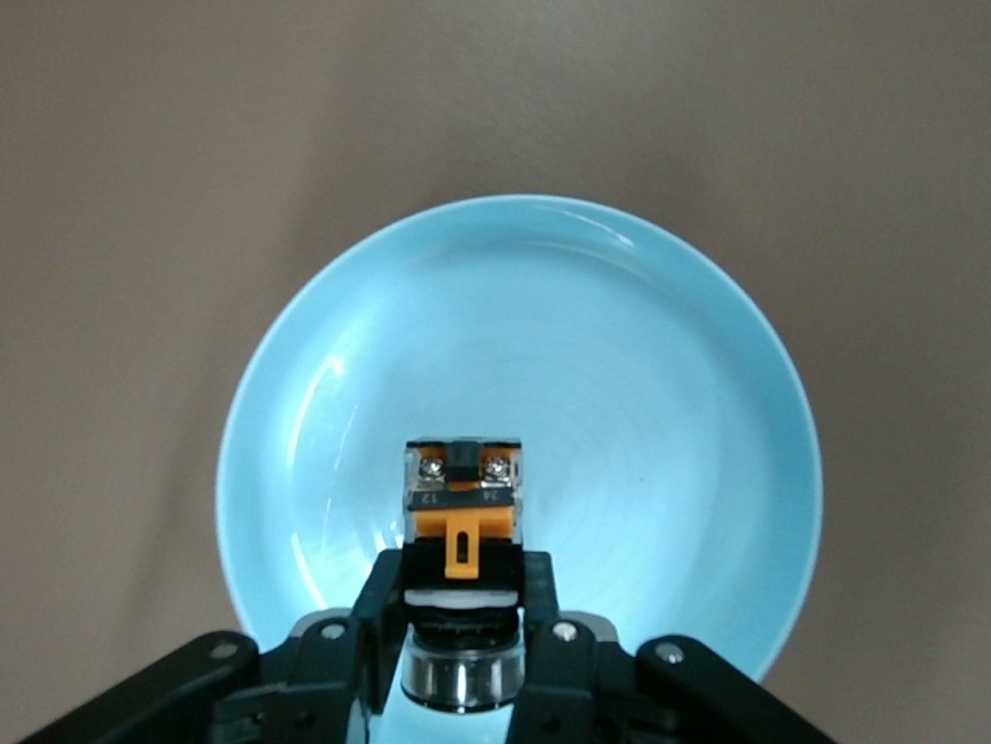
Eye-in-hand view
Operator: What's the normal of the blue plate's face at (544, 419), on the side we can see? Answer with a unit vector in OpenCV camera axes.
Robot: [0.06, 0.04, -1.00]
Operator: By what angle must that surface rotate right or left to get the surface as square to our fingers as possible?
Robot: turn it left by 4°
